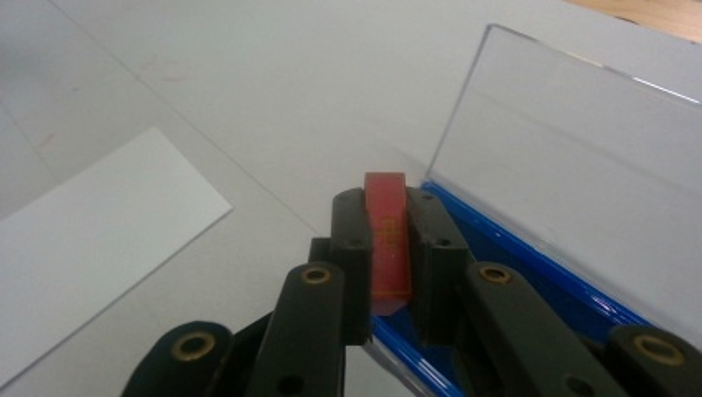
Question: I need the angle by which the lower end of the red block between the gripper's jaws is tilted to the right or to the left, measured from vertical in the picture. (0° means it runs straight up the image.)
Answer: 3 degrees right

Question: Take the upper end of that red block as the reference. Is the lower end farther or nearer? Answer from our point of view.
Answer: nearer

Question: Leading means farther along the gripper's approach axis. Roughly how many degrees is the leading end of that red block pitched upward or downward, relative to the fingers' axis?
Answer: 46 degrees up

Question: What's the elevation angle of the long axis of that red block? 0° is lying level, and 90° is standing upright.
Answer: 7 degrees

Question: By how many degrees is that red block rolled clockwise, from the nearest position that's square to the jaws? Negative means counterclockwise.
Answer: 0

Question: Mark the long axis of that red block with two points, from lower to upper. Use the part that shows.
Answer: (393,315) and (387,172)

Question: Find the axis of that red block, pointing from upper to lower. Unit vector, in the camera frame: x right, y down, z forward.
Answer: [0.00, 0.90, -0.44]

